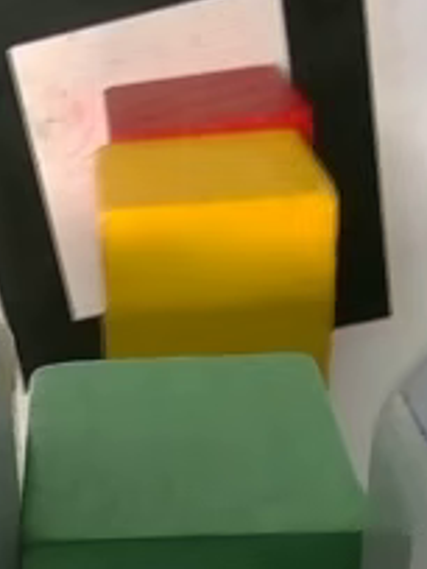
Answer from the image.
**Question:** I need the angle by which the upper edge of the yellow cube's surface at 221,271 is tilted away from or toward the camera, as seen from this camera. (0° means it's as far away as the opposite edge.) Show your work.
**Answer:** Normal (right, down, forward): [0.08, 0.35, -0.93]
Result: 20° toward

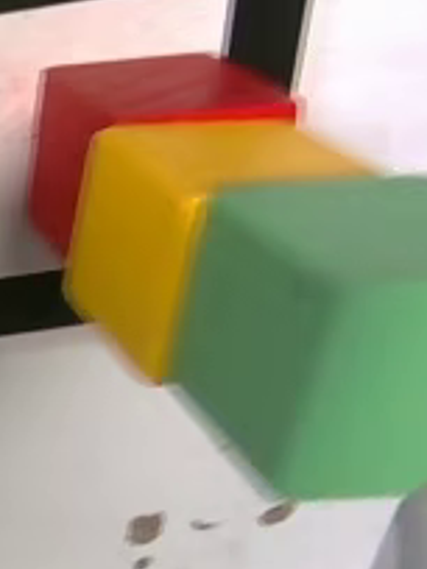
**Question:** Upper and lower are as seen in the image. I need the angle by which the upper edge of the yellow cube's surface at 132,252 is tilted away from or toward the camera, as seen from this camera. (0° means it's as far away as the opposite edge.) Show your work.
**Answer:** Normal (right, down, forward): [-0.88, 0.03, -0.48]
Result: 3° toward

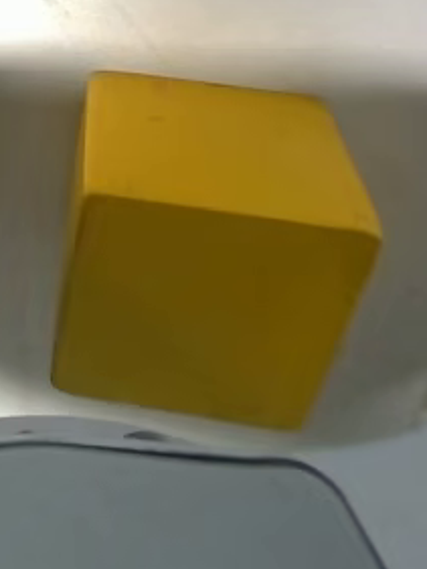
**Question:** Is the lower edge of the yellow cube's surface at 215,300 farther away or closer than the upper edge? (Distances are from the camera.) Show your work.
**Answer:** Normal (right, down, forward): [0.08, 0.61, -0.79]
Result: farther away

